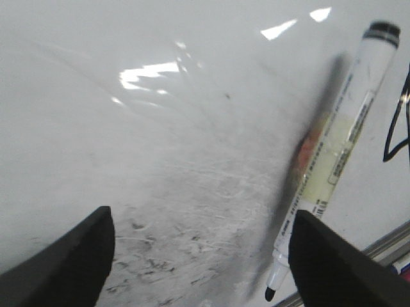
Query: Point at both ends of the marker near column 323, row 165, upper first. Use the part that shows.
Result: column 393, row 24 and column 259, row 295
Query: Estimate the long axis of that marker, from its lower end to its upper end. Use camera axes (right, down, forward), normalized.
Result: (0.38, -0.90, -0.19)
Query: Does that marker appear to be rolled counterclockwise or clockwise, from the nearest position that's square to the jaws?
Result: clockwise
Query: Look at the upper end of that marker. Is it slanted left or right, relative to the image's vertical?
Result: right
